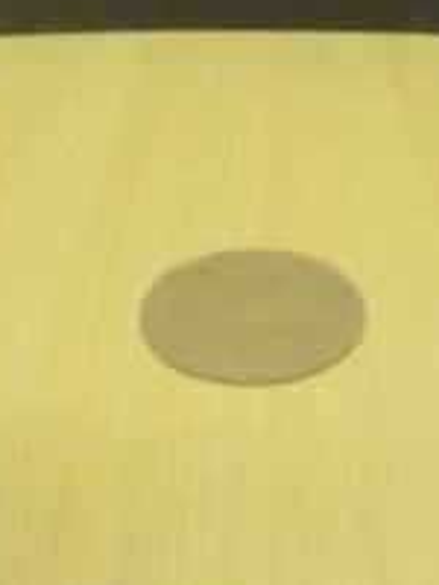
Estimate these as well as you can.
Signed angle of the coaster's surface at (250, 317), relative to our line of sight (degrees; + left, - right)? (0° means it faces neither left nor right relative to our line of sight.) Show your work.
Normal (right, down, forward): [-0.05, -0.81, -0.59]
Result: 3
